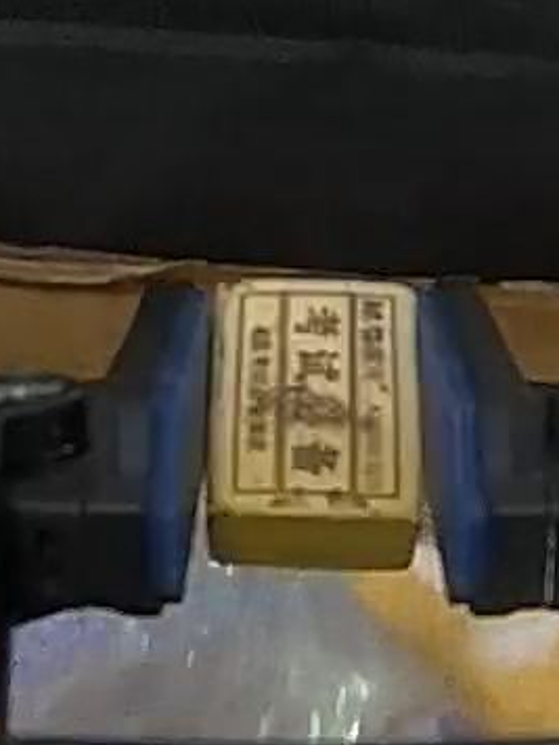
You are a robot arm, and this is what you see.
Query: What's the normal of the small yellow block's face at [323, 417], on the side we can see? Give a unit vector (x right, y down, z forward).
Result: (-0.04, -0.68, -0.73)
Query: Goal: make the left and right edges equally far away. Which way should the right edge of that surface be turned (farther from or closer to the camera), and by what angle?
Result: turn it farther from the camera by 2 degrees
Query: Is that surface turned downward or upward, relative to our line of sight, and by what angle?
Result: up by 42 degrees
